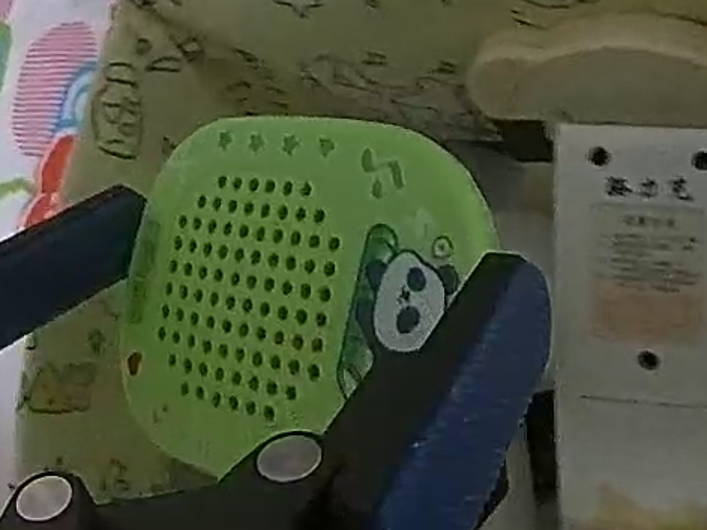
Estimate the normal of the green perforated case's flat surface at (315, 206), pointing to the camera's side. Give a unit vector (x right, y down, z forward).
x=-0.56, y=-0.22, z=-0.80
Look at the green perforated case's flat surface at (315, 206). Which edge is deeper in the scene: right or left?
left
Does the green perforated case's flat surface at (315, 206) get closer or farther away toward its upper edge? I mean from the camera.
farther away
